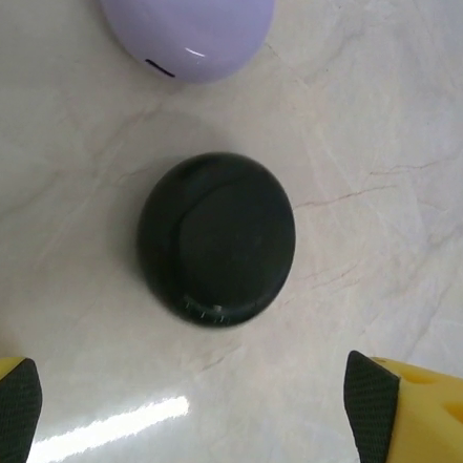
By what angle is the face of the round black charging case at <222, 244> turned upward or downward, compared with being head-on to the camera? Down by 5 degrees.
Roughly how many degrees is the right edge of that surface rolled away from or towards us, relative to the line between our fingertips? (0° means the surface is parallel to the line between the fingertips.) Away by 28 degrees.
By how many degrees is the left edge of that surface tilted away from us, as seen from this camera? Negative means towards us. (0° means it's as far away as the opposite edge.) -32
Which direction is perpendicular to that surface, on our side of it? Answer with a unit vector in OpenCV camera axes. (0.55, 0.05, -0.83)
